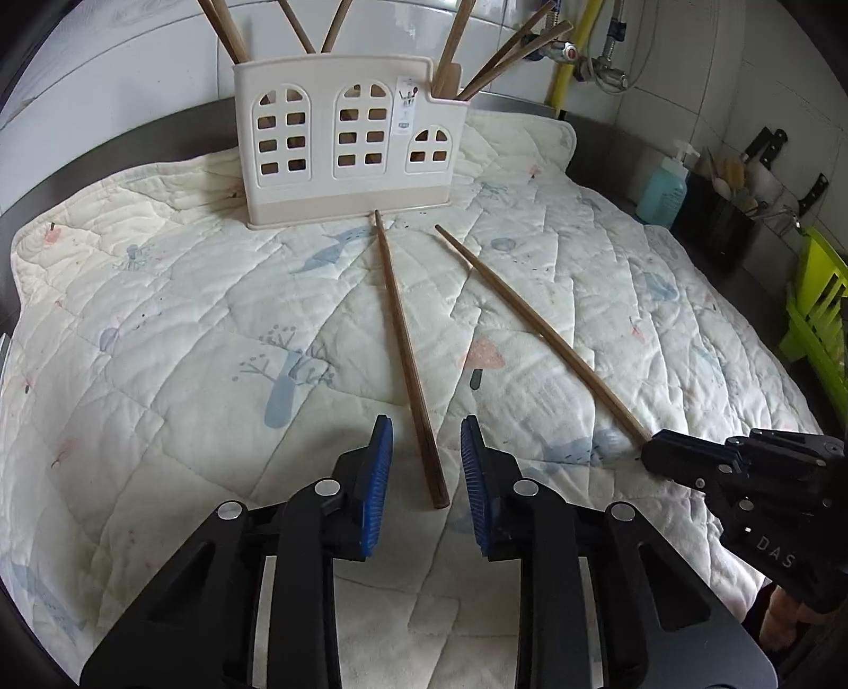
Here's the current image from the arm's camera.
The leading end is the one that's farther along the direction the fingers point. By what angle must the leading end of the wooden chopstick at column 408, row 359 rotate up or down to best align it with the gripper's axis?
Turn it down by 34 deg.

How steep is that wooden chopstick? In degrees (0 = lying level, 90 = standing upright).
0 deg.

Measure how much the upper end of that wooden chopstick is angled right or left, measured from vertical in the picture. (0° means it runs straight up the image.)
Left by 13 deg.

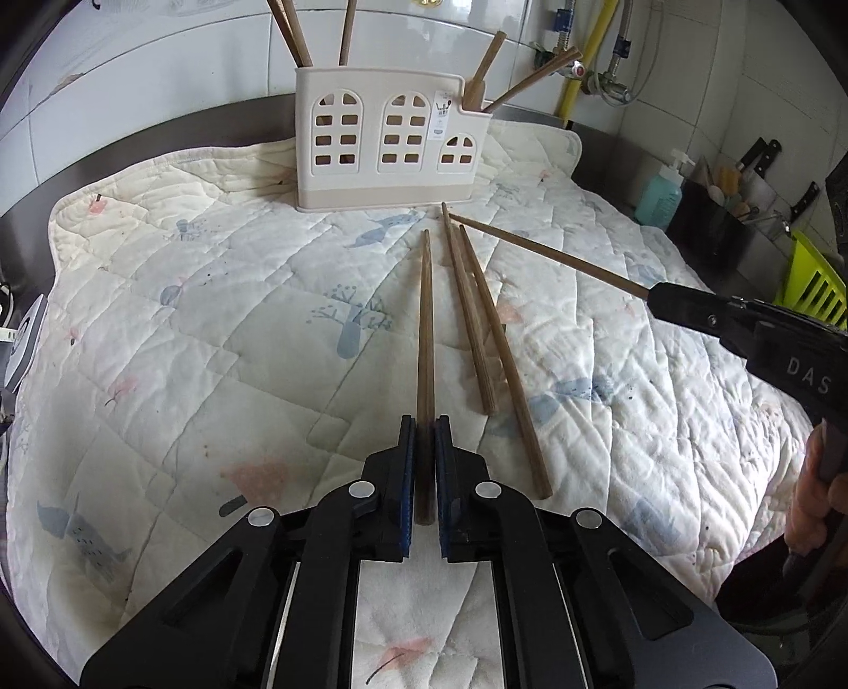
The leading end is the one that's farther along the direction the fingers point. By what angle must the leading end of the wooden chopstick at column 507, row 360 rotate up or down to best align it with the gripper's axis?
Turn it down by 33 deg.

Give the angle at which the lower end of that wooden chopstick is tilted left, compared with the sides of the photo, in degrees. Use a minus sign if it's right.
-17

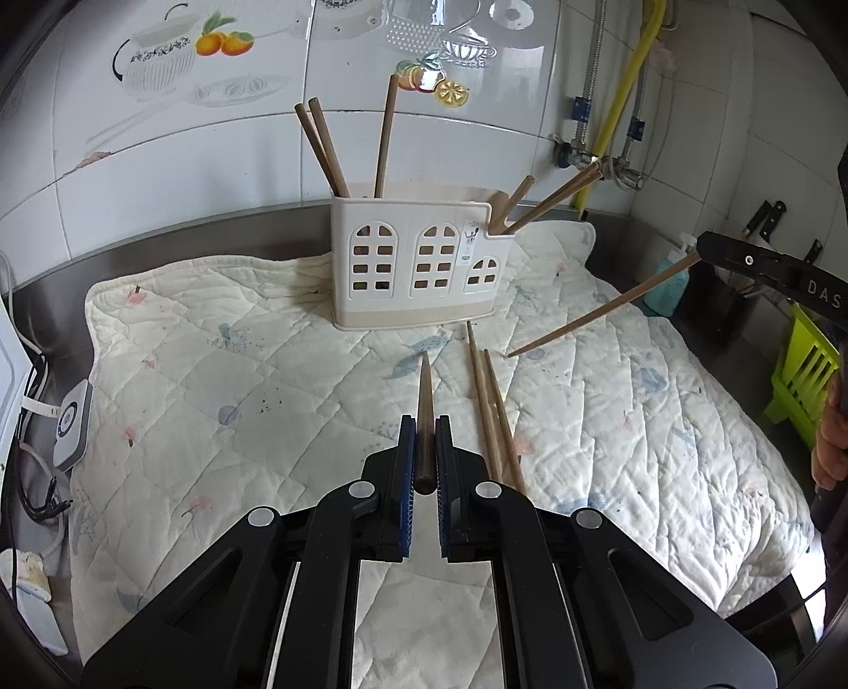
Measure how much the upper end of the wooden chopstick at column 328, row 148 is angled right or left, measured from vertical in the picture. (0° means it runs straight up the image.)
Left by 19 deg.

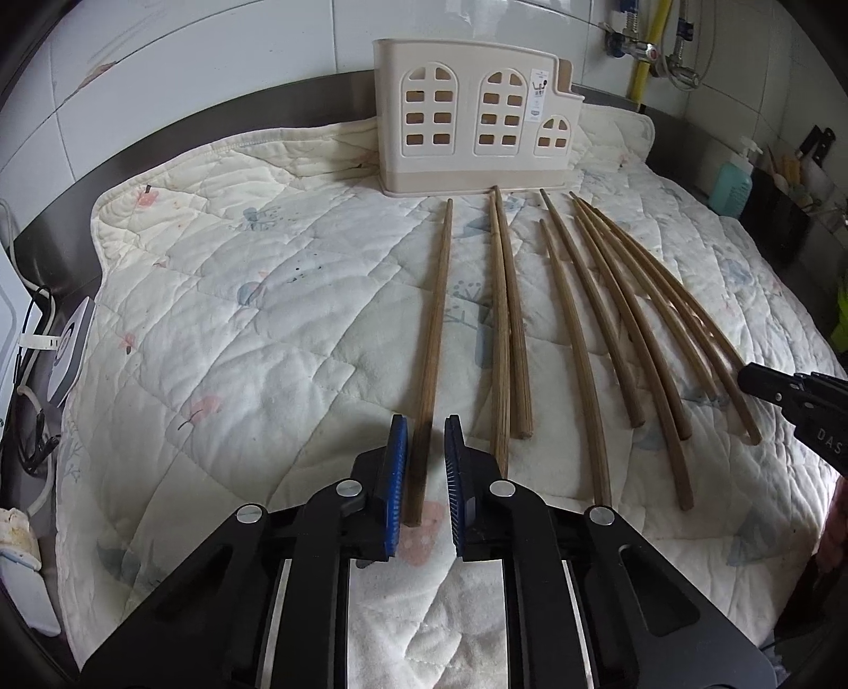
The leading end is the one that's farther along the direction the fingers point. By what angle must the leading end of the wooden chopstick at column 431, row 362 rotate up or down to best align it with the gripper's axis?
Turn it down by 36 deg.

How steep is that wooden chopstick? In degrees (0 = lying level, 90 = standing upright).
0 deg.

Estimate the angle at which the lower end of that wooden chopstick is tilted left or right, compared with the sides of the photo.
Left by 7 deg.

